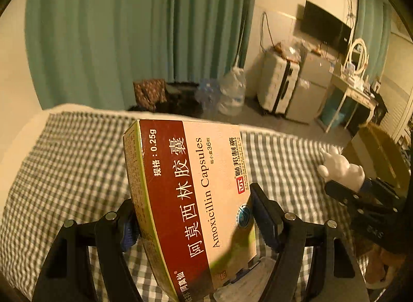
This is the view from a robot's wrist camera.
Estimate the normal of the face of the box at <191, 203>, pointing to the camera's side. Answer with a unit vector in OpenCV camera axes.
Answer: x=0.58, y=-0.20, z=-0.79
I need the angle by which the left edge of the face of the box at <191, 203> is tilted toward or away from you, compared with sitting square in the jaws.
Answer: toward by 32 deg
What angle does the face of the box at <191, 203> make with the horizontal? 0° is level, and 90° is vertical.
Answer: 38 deg
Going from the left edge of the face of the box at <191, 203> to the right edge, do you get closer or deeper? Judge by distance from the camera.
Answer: deeper
